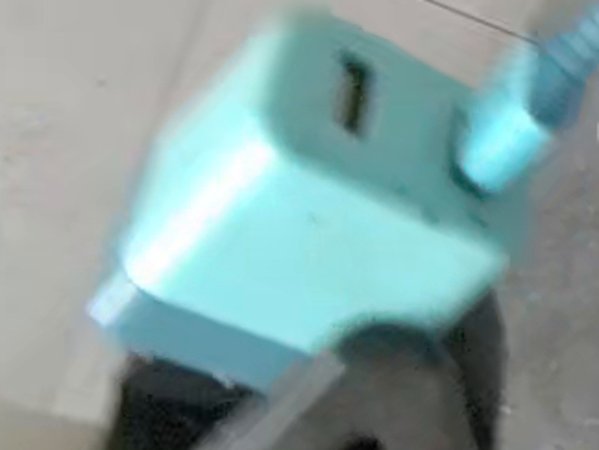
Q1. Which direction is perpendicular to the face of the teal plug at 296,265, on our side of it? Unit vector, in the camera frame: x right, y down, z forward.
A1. x=-0.14, y=0.75, z=-0.65

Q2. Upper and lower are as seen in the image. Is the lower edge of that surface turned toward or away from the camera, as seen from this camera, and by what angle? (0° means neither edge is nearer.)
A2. 51 deg away from the camera

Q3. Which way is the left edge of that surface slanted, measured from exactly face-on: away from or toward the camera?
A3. Away from the camera

